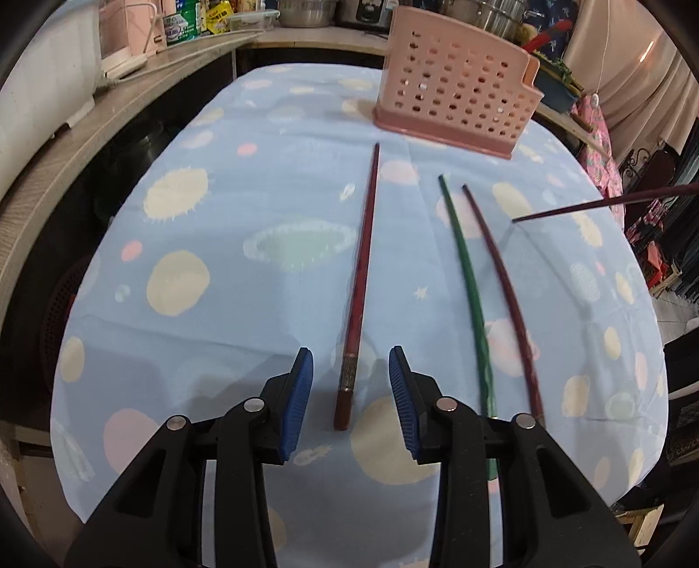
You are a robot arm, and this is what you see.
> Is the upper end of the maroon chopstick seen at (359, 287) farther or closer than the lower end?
farther
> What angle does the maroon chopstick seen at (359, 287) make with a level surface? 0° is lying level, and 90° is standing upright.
0 degrees
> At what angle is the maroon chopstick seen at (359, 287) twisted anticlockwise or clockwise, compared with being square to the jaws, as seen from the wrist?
clockwise by 11 degrees
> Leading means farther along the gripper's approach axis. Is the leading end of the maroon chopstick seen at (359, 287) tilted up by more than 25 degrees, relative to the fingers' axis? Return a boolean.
true
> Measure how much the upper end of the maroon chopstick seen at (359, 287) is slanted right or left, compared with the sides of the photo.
right by 7 degrees
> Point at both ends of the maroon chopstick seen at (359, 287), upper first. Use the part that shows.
(377, 143) and (339, 430)
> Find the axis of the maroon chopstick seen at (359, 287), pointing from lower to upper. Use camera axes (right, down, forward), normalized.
x=0.13, y=-0.86, z=0.49
